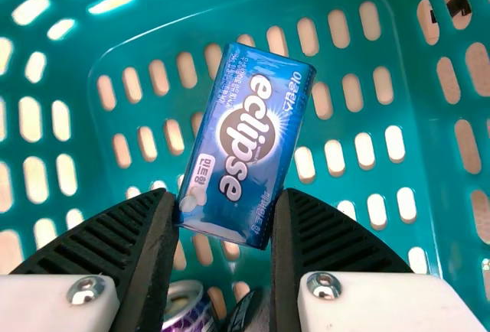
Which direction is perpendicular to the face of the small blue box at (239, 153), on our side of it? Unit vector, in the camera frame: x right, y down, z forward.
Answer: [0.01, -0.04, -1.00]
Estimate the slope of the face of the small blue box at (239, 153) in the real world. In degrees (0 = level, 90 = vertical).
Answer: 9 degrees
